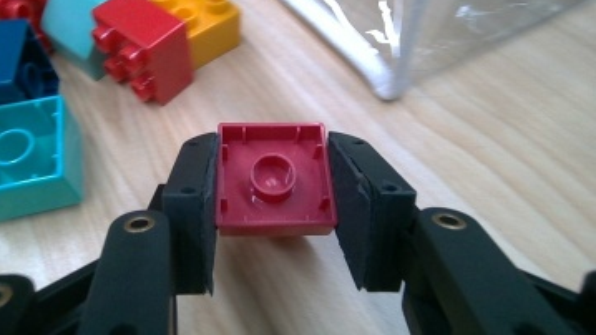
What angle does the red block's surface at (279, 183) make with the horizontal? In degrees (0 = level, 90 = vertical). 5 degrees
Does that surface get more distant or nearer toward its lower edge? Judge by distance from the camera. nearer
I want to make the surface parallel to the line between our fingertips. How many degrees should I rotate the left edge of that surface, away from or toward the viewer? turn it 2 degrees toward the viewer
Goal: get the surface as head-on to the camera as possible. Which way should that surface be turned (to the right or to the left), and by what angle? turn it 4 degrees to the left
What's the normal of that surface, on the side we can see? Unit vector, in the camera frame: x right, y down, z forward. (0.10, -0.52, -0.85)
